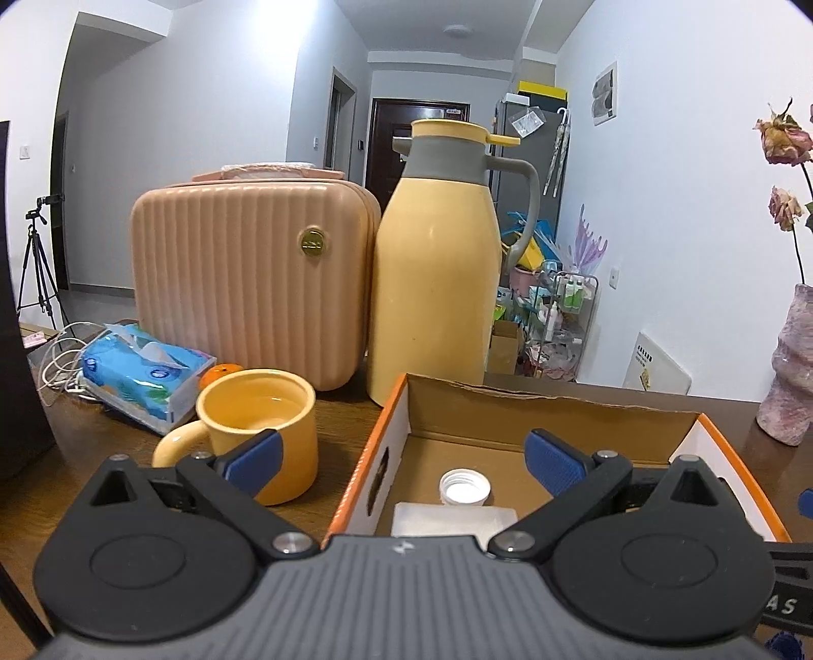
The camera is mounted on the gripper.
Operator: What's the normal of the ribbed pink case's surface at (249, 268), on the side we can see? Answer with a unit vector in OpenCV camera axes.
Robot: x=-0.08, y=0.34, z=-0.94
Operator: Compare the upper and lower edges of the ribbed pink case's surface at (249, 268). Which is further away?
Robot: lower
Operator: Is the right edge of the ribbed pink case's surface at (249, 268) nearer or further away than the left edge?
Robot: nearer
